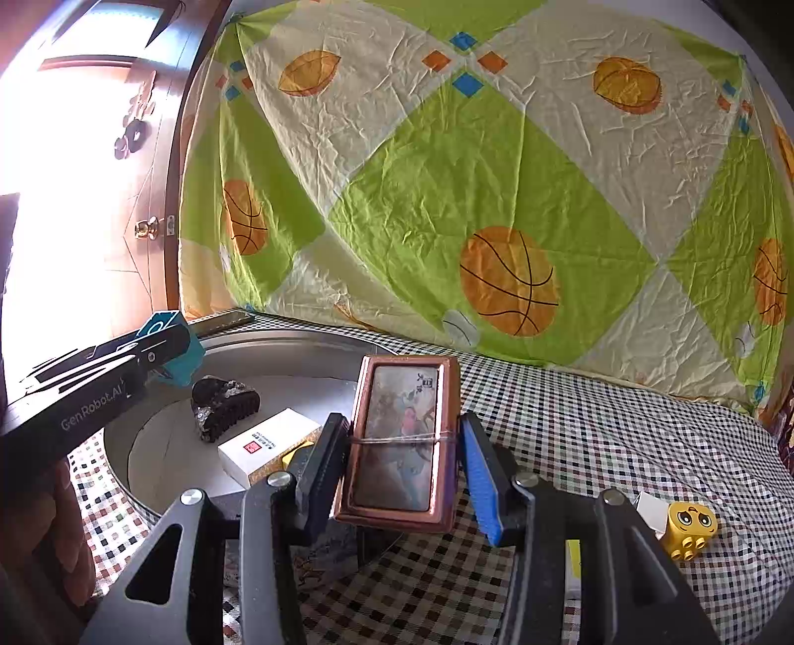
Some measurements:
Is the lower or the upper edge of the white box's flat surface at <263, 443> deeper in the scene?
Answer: the upper edge
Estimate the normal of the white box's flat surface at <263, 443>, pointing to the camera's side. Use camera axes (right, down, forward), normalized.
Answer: [0.10, -0.95, -0.30]
